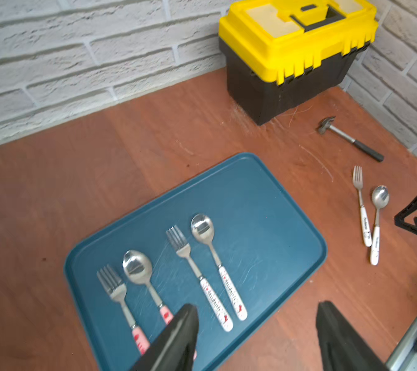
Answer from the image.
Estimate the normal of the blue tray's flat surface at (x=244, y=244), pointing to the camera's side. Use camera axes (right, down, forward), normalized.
[-0.05, -0.47, -0.88]

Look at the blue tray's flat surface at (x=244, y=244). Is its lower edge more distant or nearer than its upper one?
nearer

